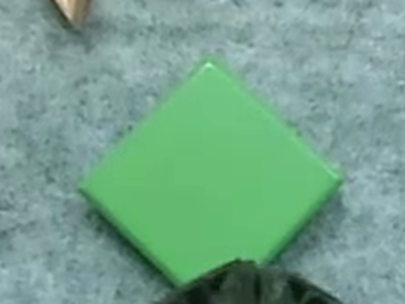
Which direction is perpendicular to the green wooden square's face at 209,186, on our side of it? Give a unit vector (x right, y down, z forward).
(-0.09, -0.15, -0.98)
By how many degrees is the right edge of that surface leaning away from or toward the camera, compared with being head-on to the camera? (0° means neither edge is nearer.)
Toward by 5 degrees
